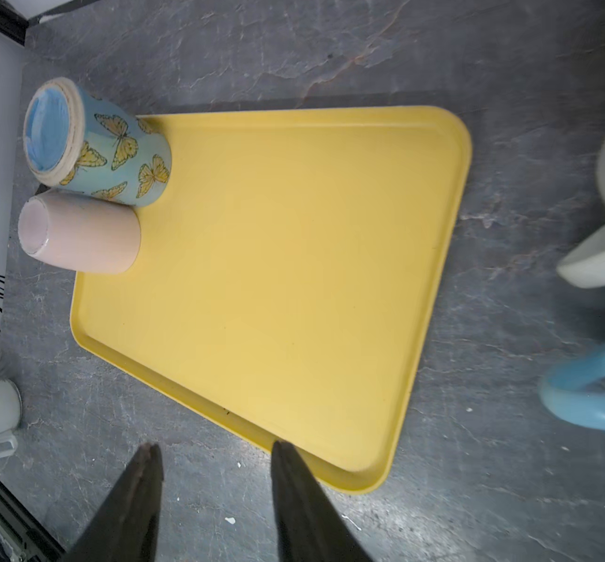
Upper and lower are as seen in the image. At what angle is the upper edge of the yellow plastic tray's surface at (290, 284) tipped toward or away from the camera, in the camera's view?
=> 1 degree toward
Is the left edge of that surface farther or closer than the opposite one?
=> farther
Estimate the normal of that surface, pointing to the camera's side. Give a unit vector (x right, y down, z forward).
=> x=-0.28, y=0.01, z=-0.96
